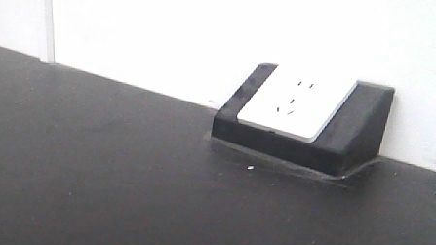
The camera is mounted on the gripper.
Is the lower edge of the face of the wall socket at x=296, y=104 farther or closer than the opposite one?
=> Closer.
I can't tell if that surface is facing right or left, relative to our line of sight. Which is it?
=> Left.
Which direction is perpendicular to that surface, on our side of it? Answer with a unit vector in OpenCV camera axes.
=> (-0.24, -0.70, -0.67)
